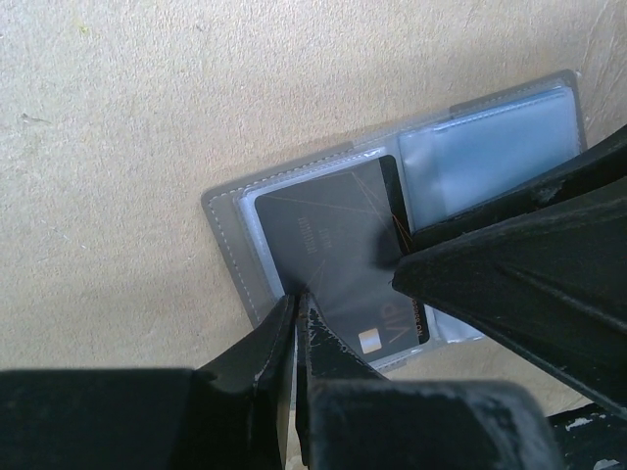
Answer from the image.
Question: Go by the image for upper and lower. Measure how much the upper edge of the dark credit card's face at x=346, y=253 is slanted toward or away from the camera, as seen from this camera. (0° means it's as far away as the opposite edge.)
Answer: toward the camera by 16 degrees

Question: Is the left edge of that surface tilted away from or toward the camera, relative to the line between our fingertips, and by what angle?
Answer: toward the camera by 9 degrees

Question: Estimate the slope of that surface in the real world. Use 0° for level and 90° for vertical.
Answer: 3 degrees

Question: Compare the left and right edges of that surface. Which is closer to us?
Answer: the left edge

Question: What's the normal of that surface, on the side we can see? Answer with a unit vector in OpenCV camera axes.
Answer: (0.16, 0.22, -0.96)

